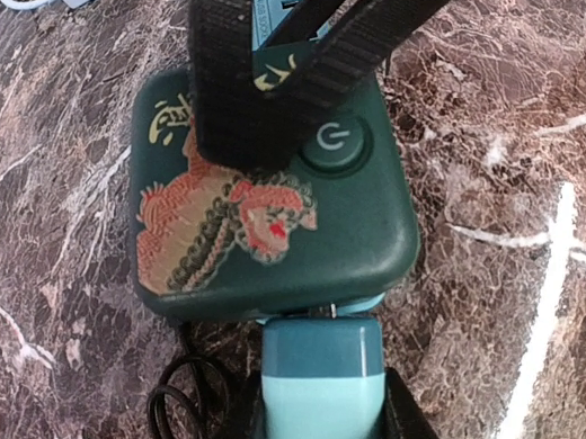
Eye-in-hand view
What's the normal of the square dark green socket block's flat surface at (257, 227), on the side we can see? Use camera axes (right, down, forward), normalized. [-0.10, -0.25, -0.96]
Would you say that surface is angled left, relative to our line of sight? yes
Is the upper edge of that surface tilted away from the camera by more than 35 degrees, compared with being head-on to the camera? no
